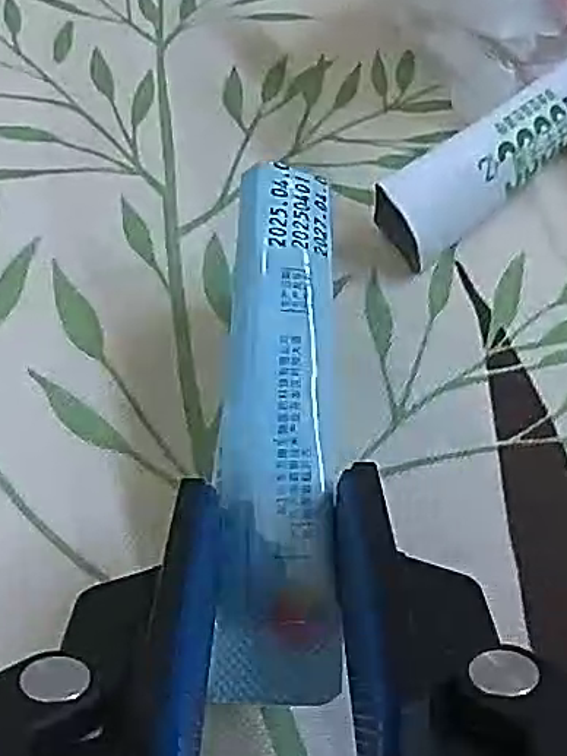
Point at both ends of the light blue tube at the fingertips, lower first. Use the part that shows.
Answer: <271, 703> and <289, 163>
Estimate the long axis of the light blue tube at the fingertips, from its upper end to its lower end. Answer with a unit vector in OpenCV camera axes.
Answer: (-0.03, 0.87, -0.49)
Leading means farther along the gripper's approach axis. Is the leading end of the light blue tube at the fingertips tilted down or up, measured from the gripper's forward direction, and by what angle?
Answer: 39 degrees up
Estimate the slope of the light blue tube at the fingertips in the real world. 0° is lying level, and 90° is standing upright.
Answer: 7 degrees
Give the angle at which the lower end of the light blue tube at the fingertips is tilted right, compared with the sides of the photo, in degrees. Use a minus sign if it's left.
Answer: -2
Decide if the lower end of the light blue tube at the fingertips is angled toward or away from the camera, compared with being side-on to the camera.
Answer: toward
